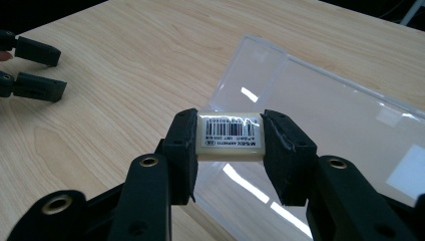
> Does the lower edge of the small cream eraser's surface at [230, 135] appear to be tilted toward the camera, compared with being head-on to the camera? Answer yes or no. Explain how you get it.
Normal (right, down, forward): x=0.01, y=-0.45, z=-0.89
Result: Yes.
